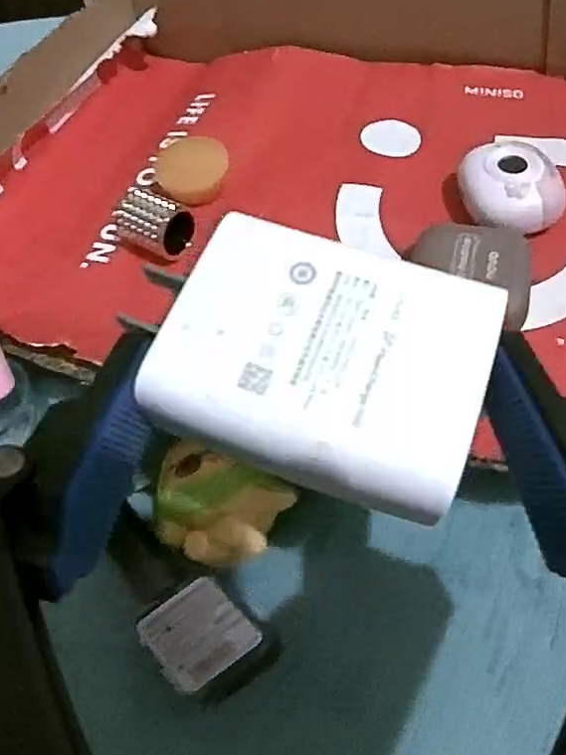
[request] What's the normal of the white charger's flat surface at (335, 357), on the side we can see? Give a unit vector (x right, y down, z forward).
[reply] (-0.10, -0.35, -0.93)
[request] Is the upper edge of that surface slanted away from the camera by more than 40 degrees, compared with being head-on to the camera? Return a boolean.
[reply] False
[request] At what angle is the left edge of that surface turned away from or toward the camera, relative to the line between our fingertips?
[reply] 3 degrees away from the camera.
